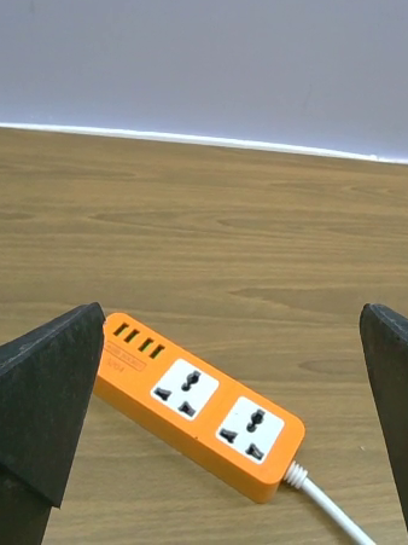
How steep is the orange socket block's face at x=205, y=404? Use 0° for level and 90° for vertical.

1 degree.

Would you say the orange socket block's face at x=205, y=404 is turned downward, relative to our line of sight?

No.

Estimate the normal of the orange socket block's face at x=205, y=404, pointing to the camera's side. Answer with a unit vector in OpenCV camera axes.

(0.08, -0.67, -0.74)

